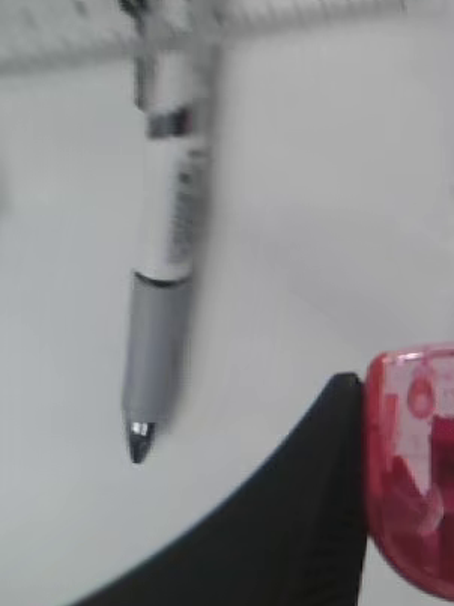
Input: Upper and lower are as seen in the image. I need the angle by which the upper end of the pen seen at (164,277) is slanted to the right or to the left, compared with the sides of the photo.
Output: 6° right.
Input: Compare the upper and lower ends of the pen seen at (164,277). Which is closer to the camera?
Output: Upper.
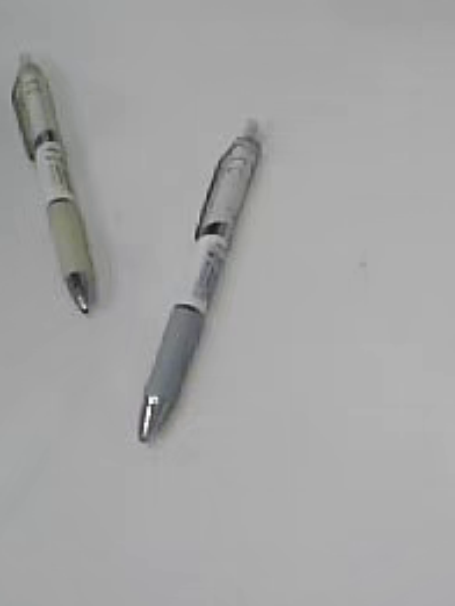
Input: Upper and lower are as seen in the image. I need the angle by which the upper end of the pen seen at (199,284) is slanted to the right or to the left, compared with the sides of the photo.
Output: 18° right.
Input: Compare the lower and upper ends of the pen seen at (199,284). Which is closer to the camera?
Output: Lower.
